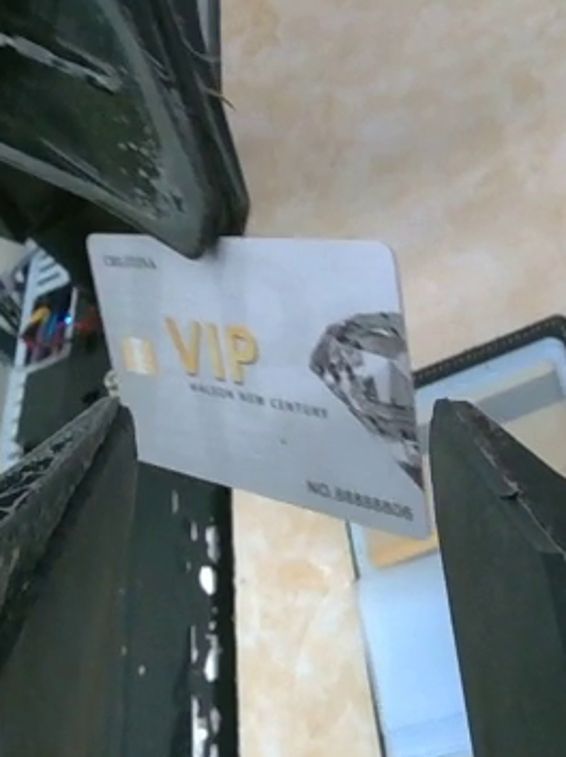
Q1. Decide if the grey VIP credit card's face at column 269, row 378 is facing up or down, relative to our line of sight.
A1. Down.

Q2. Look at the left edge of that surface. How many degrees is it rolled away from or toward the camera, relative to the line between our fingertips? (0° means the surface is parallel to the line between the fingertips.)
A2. Away by 43 degrees.

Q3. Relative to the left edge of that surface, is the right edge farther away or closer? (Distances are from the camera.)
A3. Closer.

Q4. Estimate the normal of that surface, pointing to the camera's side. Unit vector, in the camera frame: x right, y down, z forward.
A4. (-0.70, 0.31, -0.65)

